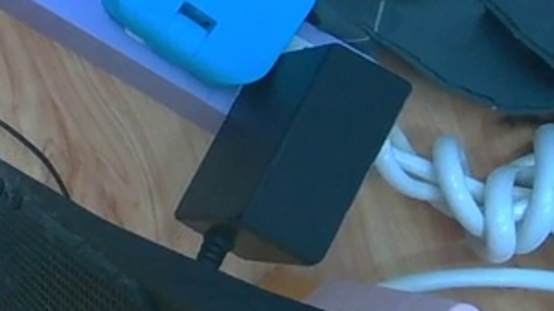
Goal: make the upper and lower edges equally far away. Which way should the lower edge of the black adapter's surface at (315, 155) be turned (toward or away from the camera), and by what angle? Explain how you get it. Normal (right, down, forward): (0.48, -0.04, -0.87)
Result: turn it 3° away from the camera
